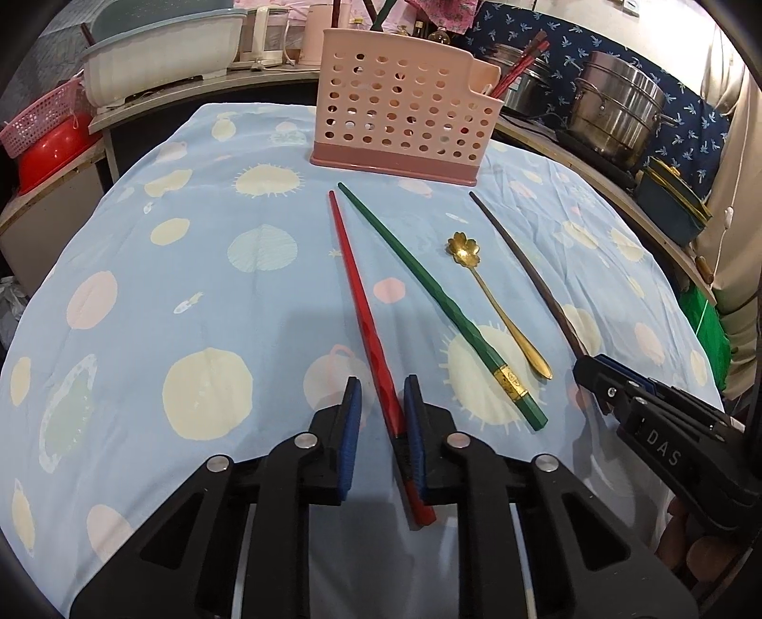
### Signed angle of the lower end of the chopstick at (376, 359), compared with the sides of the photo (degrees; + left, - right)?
-15

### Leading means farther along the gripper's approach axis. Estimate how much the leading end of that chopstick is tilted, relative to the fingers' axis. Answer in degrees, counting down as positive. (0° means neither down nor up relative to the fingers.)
-36

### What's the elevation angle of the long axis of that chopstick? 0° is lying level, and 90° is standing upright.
1 deg

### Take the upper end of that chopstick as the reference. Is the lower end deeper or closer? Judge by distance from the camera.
closer

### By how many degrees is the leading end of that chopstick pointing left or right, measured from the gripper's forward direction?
17 deg left

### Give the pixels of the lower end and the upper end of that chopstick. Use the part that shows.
(424, 526) and (332, 190)

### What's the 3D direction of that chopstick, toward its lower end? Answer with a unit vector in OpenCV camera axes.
(0.24, 0.76, -0.60)

